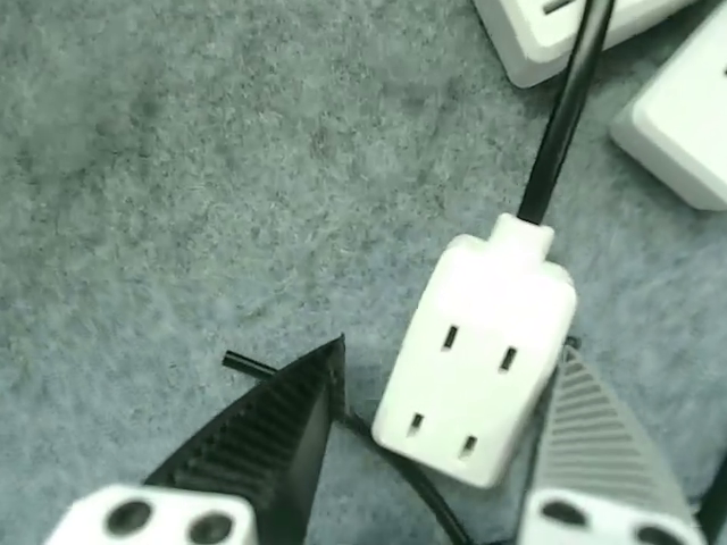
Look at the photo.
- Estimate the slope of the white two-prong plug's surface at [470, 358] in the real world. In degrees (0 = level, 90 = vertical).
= 3 degrees
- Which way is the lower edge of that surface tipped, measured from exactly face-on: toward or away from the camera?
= Away
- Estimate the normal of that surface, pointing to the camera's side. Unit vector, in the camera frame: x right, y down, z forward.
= (-0.23, 0.12, -0.97)
